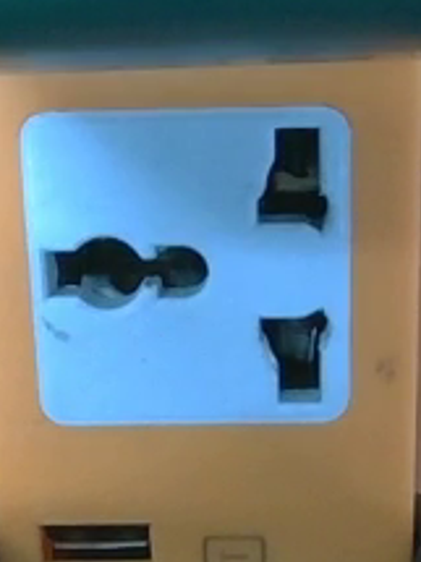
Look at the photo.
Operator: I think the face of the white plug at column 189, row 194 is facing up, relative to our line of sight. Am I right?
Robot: Nope.
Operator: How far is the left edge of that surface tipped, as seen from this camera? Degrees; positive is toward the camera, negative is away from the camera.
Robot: -3
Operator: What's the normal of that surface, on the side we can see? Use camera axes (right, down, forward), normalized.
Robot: x=-0.03, y=0.26, z=-0.96
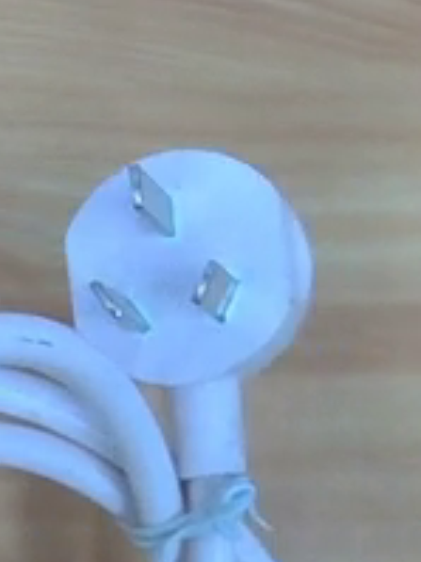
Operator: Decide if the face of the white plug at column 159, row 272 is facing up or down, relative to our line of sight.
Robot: Up.
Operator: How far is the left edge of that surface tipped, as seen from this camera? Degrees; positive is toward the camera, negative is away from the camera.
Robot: 0
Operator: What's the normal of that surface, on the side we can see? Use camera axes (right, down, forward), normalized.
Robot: x=0.03, y=-0.34, z=-0.94
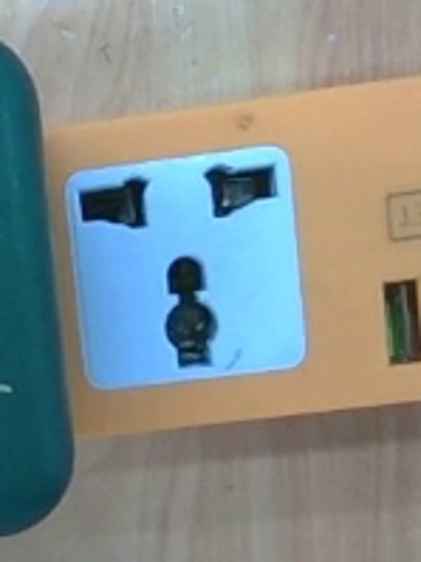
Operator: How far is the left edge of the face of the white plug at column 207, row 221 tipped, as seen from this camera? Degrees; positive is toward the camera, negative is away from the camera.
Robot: 6
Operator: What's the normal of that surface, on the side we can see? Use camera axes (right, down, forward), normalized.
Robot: x=0.11, y=-0.02, z=-0.99
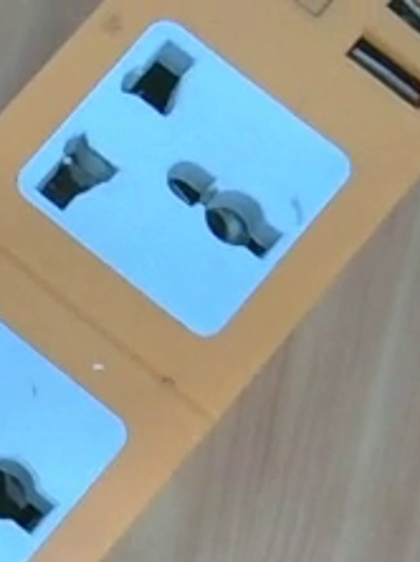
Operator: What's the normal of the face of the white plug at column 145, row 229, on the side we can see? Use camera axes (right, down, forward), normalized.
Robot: x=0.36, y=-0.41, z=-0.84
